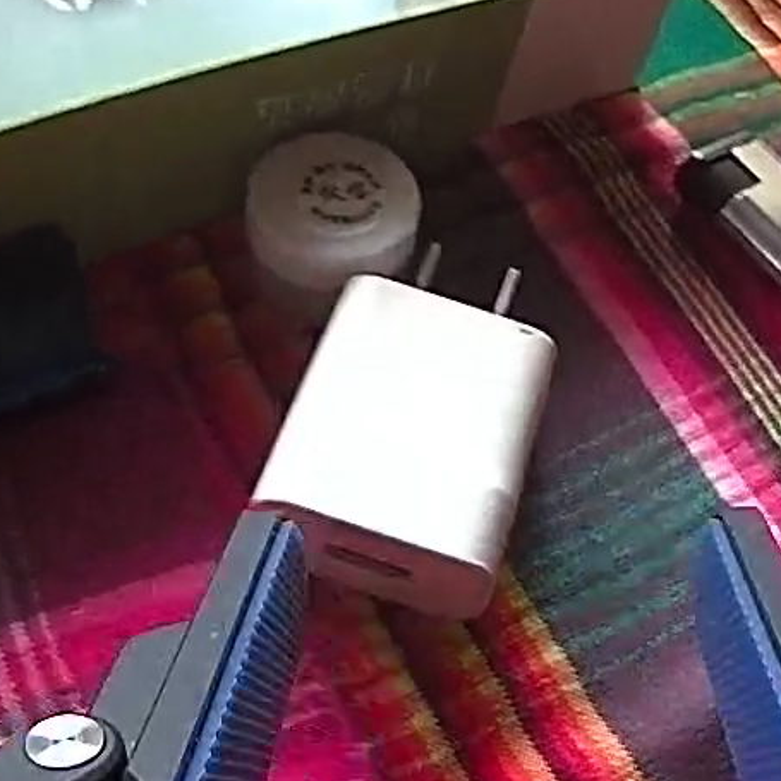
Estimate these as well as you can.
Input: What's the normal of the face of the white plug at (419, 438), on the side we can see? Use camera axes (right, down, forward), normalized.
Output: (0.09, -0.52, -0.85)
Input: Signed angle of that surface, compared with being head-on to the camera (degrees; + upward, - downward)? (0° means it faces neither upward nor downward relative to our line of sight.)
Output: 29
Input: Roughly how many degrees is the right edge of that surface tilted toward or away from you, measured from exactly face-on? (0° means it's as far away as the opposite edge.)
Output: 7 degrees away
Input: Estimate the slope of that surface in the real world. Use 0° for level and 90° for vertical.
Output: 0 degrees
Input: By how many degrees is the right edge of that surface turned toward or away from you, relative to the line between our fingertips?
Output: 9 degrees away
